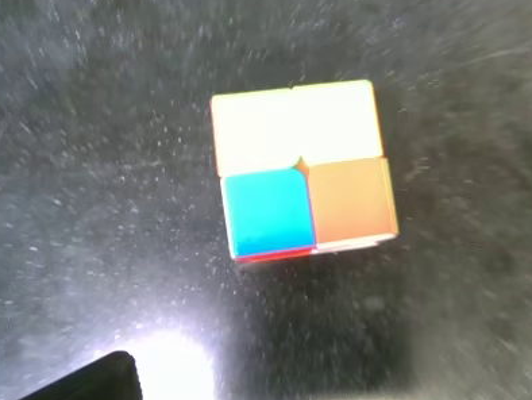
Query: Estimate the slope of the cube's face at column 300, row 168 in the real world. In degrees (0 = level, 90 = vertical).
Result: 2 deg
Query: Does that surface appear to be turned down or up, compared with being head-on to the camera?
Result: up
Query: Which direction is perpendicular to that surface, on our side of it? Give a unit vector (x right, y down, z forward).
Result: (-0.06, -0.16, -0.99)
